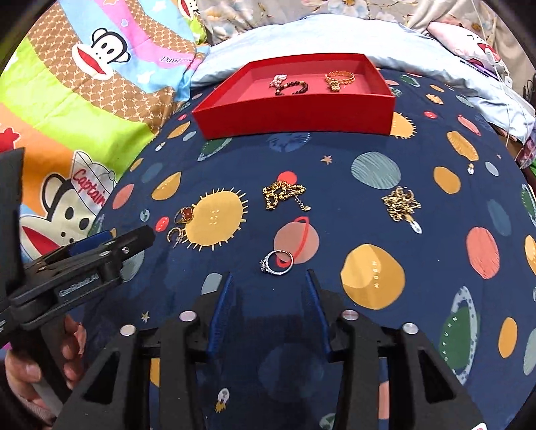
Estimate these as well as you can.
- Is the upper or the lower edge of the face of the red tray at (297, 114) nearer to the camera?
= The upper edge
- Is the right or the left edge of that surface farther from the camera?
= The left edge
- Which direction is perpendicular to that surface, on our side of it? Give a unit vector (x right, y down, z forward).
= x=-0.23, y=0.83, z=-0.50
